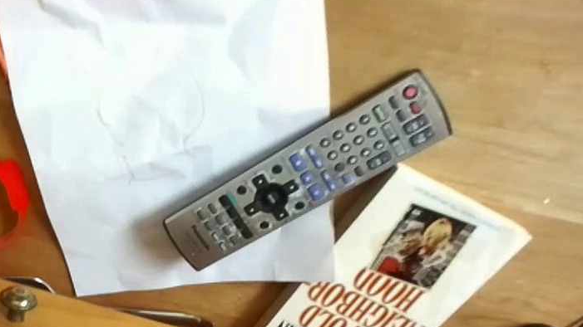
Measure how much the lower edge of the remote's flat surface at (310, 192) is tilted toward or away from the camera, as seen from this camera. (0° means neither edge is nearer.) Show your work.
Normal (right, down, forward): x=0.14, y=0.27, z=-0.95
Result: 18 deg away from the camera
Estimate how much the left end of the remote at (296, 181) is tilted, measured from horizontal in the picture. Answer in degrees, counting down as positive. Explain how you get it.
Ends: left (177, 251); right (438, 97)
Result: 31
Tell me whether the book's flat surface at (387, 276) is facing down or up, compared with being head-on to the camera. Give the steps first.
Normal (right, down, forward): x=0.10, y=0.33, z=-0.94
Result: down
